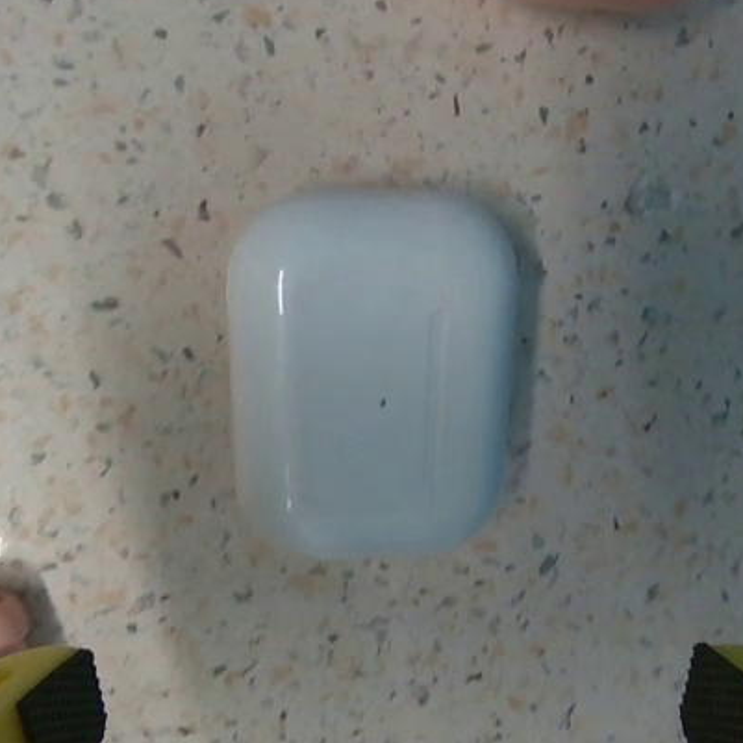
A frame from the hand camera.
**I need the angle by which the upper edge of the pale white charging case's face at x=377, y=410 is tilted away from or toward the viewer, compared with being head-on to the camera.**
toward the viewer by 17 deg

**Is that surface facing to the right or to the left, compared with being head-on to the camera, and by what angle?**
to the right by 10 deg

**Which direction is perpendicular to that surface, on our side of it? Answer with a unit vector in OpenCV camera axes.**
x=0.16, y=0.24, z=-0.96

